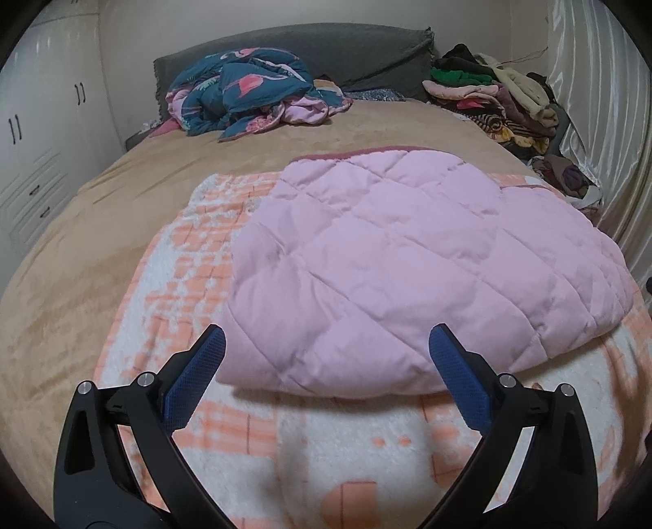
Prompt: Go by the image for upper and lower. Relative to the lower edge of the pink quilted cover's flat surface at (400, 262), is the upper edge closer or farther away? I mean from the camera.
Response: Farther away

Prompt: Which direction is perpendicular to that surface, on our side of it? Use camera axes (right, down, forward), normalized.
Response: [-0.20, -0.62, -0.76]

